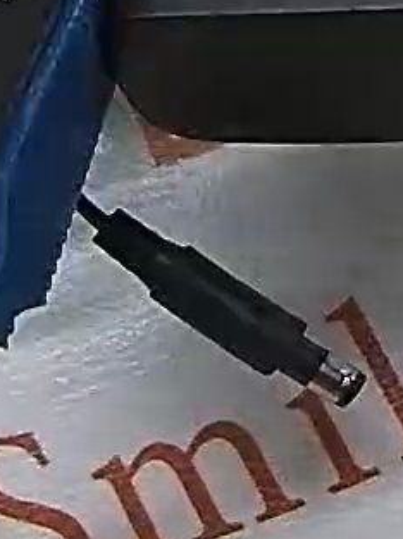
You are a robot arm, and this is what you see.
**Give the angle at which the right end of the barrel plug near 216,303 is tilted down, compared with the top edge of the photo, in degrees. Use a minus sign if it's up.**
35

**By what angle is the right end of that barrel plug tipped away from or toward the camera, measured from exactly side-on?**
Toward the camera by 6°.

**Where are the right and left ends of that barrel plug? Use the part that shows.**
358,395 and 79,202

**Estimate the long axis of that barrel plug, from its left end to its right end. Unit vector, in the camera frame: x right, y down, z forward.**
(0.80, 0.59, -0.12)

